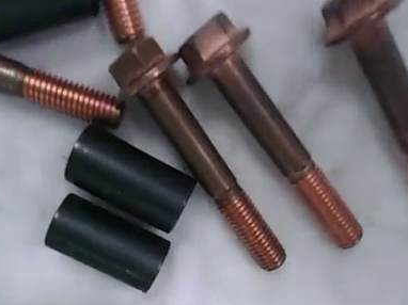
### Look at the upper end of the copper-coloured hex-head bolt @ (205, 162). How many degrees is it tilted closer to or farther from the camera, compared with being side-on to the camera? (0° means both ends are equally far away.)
11 degrees closer

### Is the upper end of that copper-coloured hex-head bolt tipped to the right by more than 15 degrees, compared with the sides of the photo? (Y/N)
N

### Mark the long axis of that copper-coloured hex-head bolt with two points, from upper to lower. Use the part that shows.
(125, 49) and (279, 266)

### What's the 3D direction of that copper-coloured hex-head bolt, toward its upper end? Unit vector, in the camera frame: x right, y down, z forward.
(-0.58, -0.80, -0.16)

